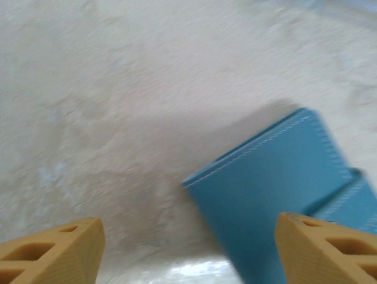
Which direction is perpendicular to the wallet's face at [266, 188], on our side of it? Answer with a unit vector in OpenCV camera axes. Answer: [0.06, -0.06, -1.00]
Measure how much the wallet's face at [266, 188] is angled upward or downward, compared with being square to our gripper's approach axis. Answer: up by 30°
